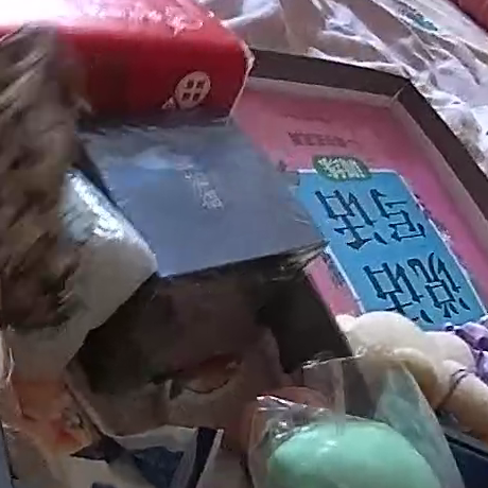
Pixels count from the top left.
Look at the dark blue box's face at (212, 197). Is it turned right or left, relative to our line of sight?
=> Right
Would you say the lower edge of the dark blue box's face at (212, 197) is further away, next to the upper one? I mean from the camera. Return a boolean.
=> False
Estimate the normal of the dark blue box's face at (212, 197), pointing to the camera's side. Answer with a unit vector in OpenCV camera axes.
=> [0.40, -0.64, -0.66]
